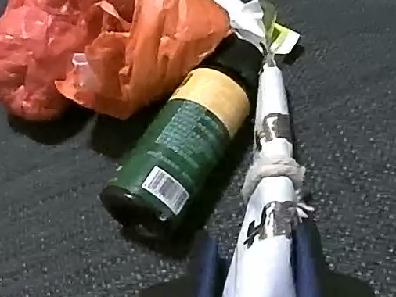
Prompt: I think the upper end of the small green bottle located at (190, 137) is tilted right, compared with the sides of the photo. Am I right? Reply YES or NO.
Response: YES

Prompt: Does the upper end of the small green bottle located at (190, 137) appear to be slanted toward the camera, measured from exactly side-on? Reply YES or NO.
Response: NO

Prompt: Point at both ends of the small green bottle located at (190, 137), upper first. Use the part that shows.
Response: (252, 44) and (130, 231)

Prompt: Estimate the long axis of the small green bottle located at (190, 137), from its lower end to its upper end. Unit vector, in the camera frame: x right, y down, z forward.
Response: (0.47, -0.75, 0.47)

